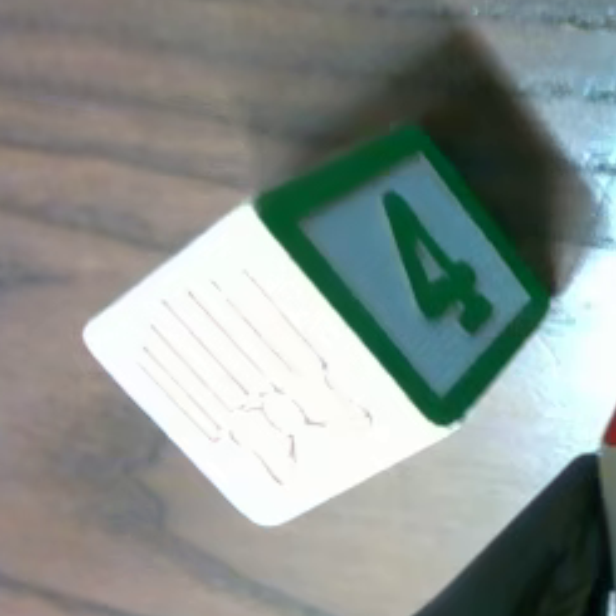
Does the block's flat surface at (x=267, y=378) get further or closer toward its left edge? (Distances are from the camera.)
Further.

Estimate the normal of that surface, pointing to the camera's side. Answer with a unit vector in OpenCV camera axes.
[-0.55, 0.44, -0.71]

